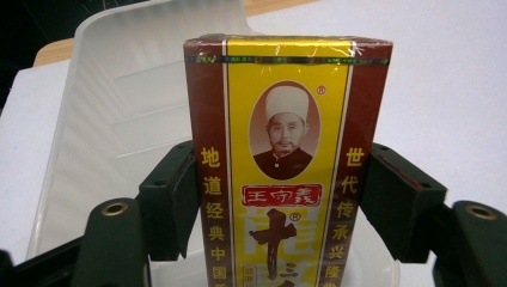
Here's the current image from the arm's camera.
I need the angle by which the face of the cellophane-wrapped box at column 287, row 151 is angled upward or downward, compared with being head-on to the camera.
Down by 22 deg.

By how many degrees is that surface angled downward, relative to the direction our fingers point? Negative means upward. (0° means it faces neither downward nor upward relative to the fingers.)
2

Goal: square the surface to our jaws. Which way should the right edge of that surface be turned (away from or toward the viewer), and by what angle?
Turn it toward the viewer by 1 deg.

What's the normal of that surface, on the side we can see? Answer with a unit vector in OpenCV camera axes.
(0.01, 0.35, -0.94)

